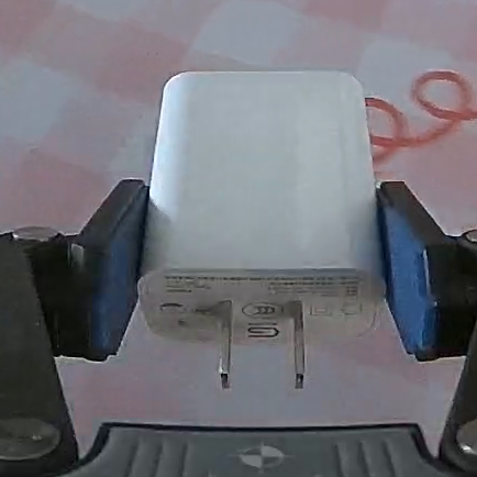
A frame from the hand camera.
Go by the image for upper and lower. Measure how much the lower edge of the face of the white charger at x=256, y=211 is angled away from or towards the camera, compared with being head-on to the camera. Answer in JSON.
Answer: {"direction": "towards", "degrees": 32}
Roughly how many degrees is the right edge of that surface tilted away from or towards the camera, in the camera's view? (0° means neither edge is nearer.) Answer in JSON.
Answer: {"direction": "none", "degrees": 0}
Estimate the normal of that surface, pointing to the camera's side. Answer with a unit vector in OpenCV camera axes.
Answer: (-0.02, -0.50, -0.86)
